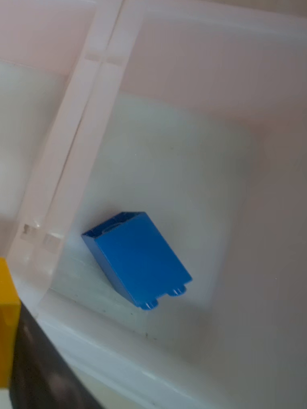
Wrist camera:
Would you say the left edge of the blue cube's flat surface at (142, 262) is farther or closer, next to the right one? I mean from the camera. Closer
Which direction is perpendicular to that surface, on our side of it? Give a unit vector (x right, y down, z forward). x=0.40, y=-0.06, z=-0.91
